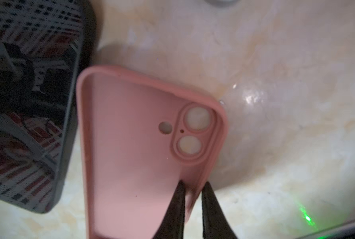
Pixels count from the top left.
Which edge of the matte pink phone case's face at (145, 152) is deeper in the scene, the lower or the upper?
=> lower
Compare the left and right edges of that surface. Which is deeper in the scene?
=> left
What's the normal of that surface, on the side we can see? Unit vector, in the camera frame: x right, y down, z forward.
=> x=-0.13, y=0.41, z=-0.90
